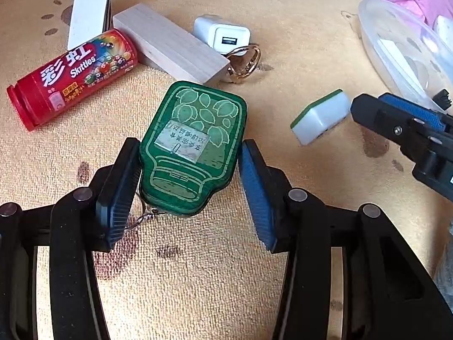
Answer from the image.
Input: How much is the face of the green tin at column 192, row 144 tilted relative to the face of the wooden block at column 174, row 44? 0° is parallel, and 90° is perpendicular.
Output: 3°
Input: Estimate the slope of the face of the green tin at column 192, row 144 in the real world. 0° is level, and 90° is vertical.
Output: 2°
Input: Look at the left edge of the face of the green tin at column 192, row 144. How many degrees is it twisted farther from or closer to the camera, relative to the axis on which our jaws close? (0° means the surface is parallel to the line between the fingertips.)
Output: closer to the camera by 4°
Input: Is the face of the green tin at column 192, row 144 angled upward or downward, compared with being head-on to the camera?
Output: upward
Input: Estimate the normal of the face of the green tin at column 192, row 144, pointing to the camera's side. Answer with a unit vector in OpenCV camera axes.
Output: (0.20, -0.38, -0.90)
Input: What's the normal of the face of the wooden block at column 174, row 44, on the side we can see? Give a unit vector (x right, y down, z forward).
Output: (0.24, -0.34, -0.91)
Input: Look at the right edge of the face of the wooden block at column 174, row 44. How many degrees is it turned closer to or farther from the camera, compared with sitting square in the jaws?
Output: farther from the camera by 6°
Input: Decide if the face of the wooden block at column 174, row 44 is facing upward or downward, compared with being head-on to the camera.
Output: upward
